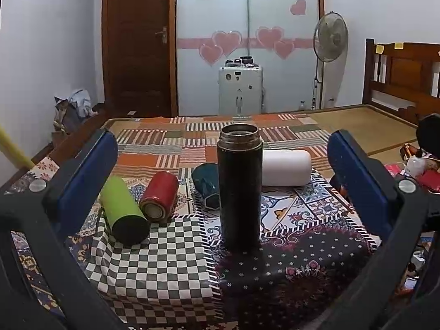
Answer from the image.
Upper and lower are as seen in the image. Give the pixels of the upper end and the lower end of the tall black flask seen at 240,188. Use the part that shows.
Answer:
239,123 and 241,253
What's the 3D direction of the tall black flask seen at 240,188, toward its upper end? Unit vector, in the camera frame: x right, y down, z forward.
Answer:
(-0.04, -0.90, -0.43)
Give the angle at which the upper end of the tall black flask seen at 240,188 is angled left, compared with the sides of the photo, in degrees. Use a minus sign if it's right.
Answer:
1
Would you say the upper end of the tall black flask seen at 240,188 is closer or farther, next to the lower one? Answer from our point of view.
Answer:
Closer.
